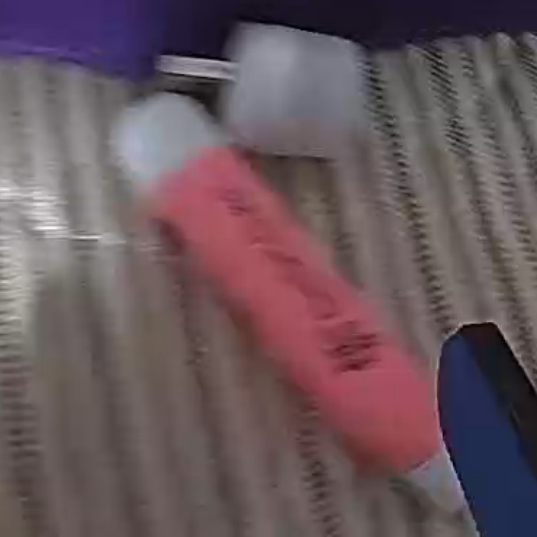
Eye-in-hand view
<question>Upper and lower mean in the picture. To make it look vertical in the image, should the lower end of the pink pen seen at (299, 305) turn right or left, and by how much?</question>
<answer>turn it 39 degrees left</answer>
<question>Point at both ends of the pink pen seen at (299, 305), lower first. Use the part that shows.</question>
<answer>(463, 506) and (137, 101)</answer>
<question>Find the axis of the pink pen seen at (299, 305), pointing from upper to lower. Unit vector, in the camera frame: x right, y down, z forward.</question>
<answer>x=0.62, y=0.78, z=-0.04</answer>
